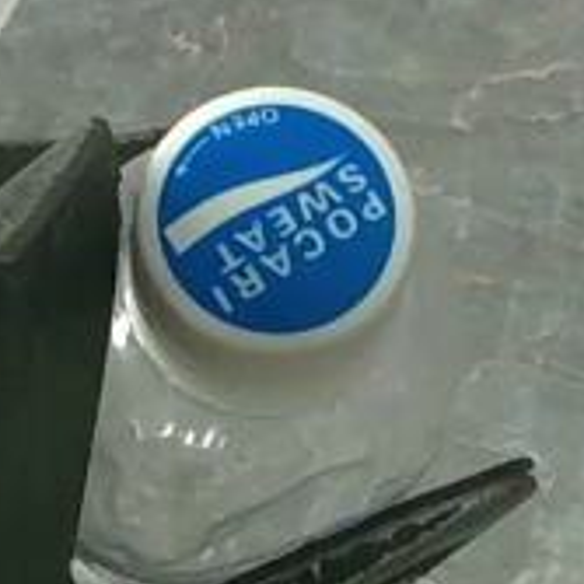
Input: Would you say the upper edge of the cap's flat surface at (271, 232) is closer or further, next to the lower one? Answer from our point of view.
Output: Further.
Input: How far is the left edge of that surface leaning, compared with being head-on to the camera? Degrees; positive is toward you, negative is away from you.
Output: 4
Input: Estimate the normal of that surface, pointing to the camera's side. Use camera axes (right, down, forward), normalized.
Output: [0.08, -0.15, -0.99]
